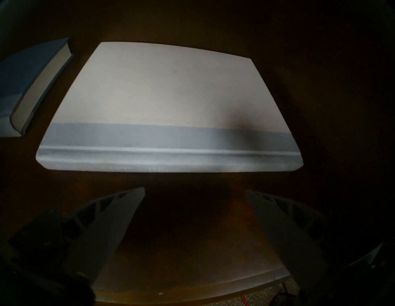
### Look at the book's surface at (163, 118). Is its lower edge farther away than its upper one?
No

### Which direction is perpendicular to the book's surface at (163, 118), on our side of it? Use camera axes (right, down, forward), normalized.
[0.19, -0.49, -0.85]

